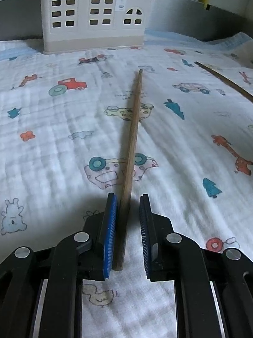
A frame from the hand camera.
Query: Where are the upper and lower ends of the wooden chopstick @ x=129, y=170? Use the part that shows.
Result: x=141, y=68 and x=117, y=270
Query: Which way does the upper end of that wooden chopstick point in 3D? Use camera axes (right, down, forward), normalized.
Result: [0.11, -0.82, 0.57]
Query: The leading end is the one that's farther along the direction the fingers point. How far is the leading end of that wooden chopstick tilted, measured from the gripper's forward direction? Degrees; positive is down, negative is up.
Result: -35
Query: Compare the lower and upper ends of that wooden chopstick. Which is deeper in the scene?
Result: upper
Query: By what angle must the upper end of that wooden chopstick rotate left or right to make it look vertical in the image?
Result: turn it 7° left
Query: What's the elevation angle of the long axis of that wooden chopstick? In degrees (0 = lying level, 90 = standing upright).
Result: 1°
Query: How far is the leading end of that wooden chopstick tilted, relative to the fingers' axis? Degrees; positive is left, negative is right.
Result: -7
